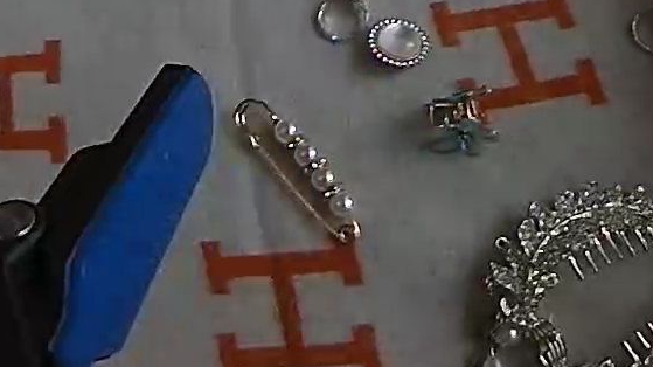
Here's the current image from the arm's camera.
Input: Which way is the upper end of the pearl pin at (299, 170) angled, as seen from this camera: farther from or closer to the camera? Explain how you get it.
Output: Ends: upper (242, 100); lower (358, 239)
Axis, lower to upper (right, down, forward): [-0.62, -0.75, 0.22]
Result: Farther.
